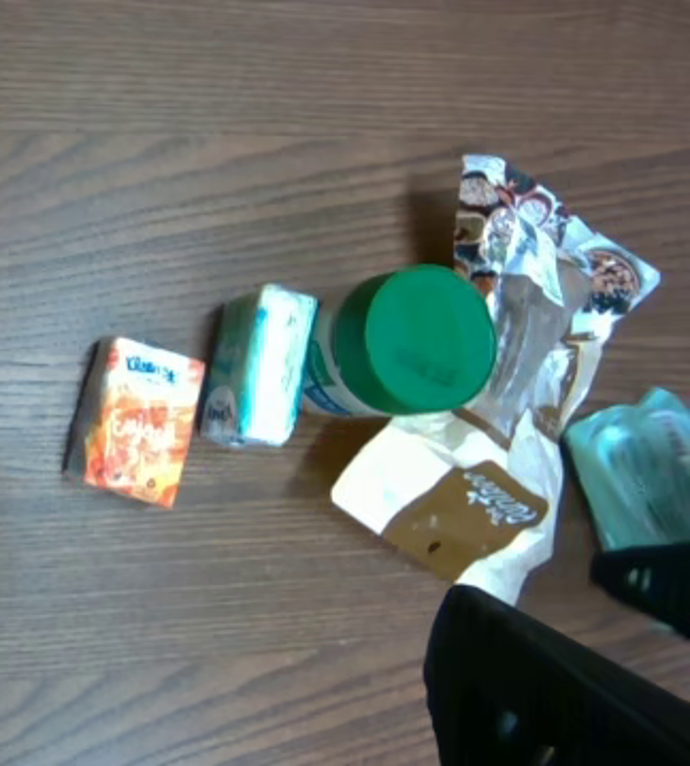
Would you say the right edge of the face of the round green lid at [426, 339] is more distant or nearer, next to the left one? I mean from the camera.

more distant

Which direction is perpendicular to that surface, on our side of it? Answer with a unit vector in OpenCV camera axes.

(0.56, -0.06, -0.82)

